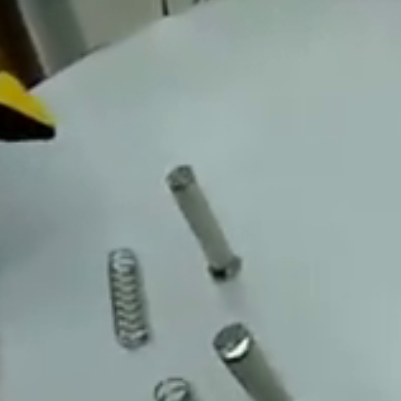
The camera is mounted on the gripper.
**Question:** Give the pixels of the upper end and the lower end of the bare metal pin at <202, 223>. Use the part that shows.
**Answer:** <175, 168> and <231, 277>

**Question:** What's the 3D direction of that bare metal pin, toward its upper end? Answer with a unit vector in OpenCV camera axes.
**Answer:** [-0.36, -0.69, -0.62]

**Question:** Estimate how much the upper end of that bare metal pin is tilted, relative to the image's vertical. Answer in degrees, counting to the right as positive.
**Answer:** -27

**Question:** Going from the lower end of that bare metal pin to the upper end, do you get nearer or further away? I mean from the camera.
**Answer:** Nearer

